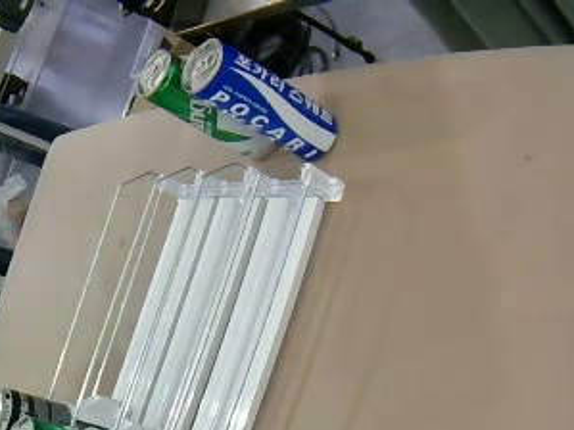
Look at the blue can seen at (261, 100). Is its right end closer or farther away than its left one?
farther away

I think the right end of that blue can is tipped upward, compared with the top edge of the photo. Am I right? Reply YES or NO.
NO

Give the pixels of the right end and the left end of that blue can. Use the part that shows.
(331, 146) and (188, 57)

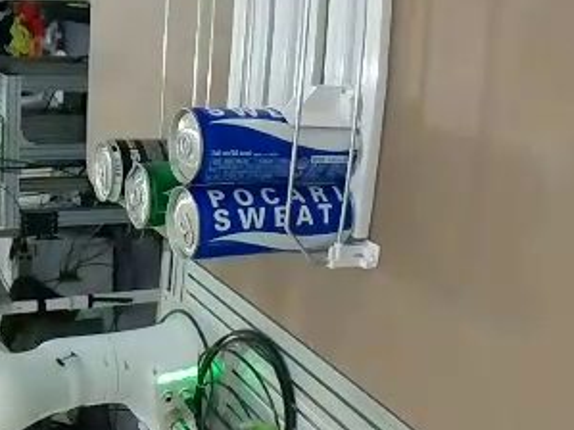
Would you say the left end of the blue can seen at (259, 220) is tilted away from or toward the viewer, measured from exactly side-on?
toward the viewer

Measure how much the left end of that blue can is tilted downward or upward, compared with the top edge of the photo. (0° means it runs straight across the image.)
1° downward

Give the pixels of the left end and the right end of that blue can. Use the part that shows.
(167, 222) and (352, 220)

